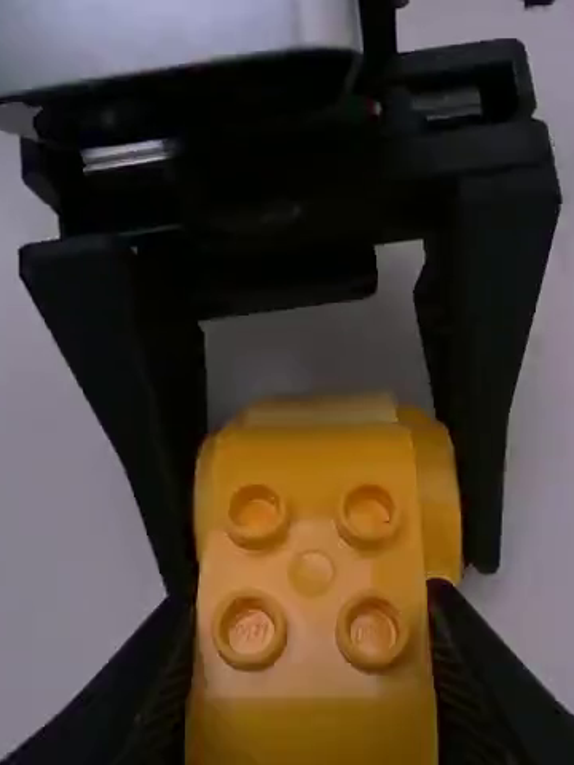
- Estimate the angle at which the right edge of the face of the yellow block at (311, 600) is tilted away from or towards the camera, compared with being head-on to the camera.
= Towards the camera by 2°.
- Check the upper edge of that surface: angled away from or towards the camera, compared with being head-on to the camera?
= Away from the camera.
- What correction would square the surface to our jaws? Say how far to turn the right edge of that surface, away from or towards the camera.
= Turn it away from the camera by 1°.
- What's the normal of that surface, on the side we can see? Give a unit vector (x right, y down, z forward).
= x=-0.07, y=-0.49, z=-0.87
